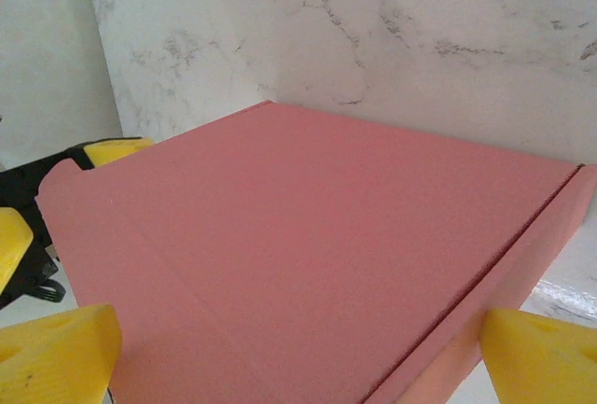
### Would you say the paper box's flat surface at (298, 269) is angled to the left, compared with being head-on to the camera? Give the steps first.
Normal (right, down, forward): [-0.17, -0.84, -0.52]
Result: yes

